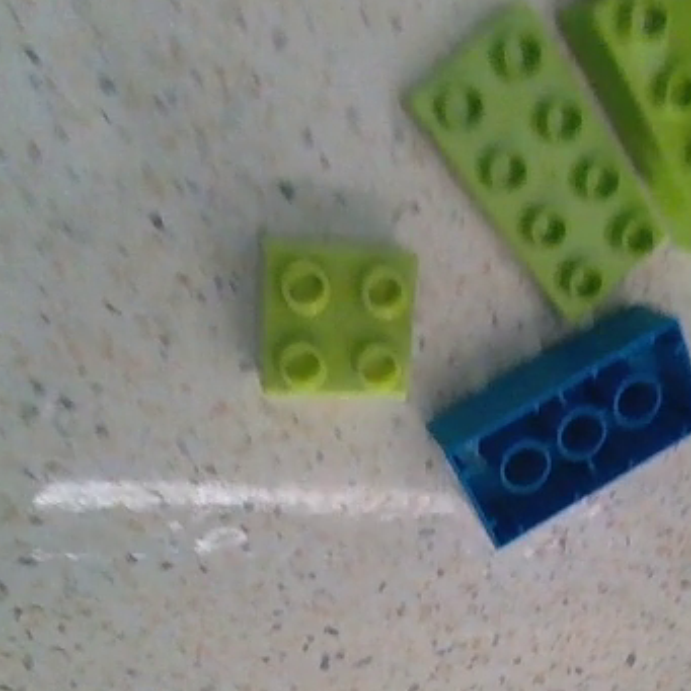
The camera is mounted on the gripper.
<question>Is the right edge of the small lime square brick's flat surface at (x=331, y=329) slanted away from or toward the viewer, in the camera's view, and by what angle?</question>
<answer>9° away from the viewer</answer>
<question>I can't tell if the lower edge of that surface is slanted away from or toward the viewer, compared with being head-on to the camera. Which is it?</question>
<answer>away from the viewer</answer>
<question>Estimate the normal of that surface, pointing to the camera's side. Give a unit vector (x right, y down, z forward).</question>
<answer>x=0.17, y=0.20, z=-0.96</answer>
